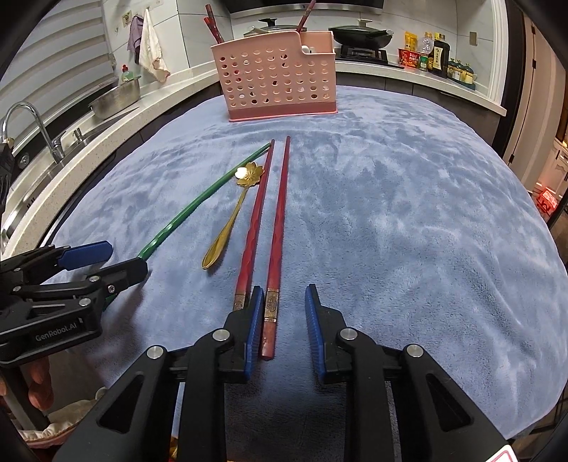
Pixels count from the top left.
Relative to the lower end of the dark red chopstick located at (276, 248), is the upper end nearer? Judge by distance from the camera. No.
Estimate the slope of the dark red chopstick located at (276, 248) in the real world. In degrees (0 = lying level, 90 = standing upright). 2 degrees.
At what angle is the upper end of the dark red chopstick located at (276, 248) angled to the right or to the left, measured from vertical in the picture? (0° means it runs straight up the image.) 6 degrees right.
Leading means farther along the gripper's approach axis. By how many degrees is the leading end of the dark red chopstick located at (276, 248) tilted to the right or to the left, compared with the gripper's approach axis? 4 degrees right.
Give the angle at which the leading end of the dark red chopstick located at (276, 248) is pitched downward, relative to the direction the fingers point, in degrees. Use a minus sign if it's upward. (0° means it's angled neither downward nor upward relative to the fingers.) -35
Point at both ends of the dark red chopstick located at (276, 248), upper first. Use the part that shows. (288, 136) and (266, 360)
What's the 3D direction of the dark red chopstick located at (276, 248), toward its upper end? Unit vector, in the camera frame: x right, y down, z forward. (0.06, -0.73, 0.68)
